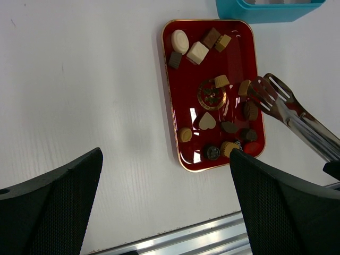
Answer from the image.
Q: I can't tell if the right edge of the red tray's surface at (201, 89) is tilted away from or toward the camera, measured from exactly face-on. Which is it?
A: away
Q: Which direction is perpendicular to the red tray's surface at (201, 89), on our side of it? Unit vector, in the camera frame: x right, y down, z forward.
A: [0.29, 0.01, -0.96]
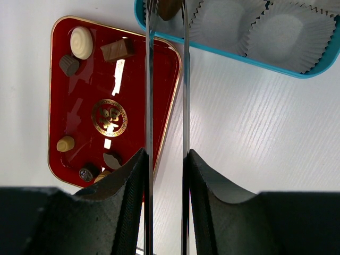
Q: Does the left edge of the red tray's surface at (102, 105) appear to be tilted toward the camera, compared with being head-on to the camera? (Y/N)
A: N
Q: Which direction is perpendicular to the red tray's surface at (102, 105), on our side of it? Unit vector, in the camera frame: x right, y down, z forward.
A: [-0.20, 0.32, -0.93]
